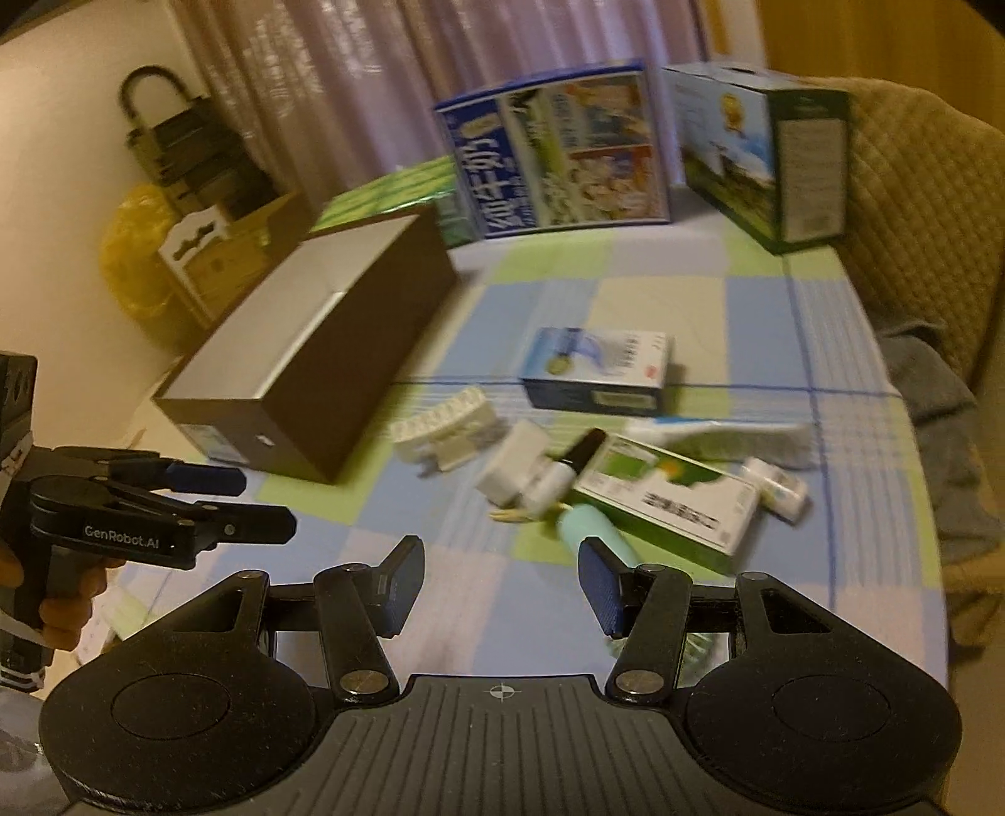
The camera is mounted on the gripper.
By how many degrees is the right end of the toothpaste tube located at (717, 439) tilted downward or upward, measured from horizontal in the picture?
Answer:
downward by 6 degrees
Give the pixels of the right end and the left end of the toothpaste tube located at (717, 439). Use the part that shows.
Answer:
(812, 449) and (621, 430)
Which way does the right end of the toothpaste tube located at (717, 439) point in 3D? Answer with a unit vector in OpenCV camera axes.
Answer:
x=0.87, y=0.07, z=-0.48
